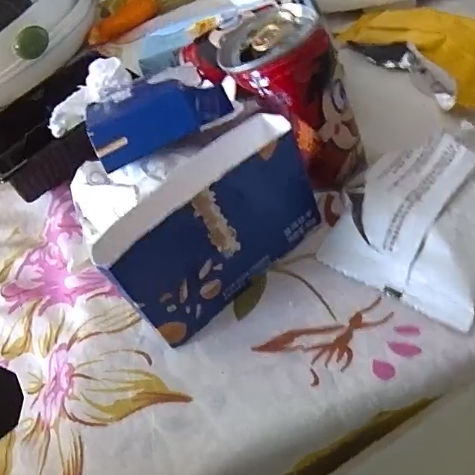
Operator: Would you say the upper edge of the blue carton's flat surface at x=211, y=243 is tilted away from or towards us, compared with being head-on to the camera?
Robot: towards us
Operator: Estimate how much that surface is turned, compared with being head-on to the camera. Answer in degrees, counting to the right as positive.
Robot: 34
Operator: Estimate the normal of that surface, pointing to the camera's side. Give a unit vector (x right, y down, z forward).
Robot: (0.53, 0.42, -0.73)
